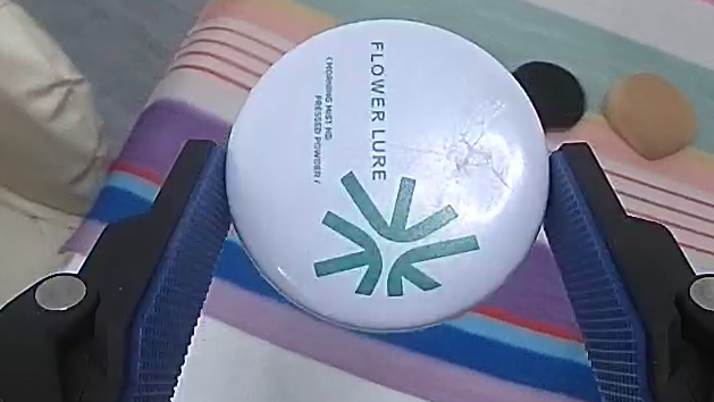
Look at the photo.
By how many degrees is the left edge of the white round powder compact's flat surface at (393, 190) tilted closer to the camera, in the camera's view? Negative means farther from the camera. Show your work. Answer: Normal (right, down, forward): (-0.04, -0.18, -0.98)
Result: 0
